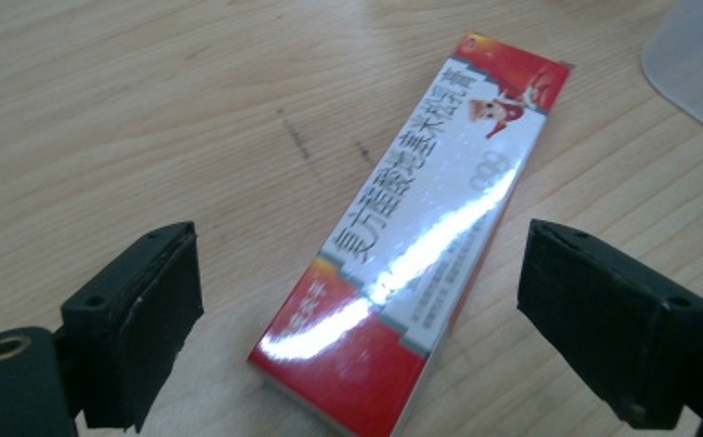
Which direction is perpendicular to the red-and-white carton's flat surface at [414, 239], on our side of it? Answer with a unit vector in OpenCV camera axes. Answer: (0.02, -0.44, -0.90)
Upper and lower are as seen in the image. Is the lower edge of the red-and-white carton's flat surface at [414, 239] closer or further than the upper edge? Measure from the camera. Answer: closer
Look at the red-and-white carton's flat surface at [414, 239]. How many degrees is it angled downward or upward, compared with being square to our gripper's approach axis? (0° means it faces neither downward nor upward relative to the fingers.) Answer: up by 44°
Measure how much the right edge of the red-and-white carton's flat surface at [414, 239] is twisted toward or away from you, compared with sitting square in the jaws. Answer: toward by 3°
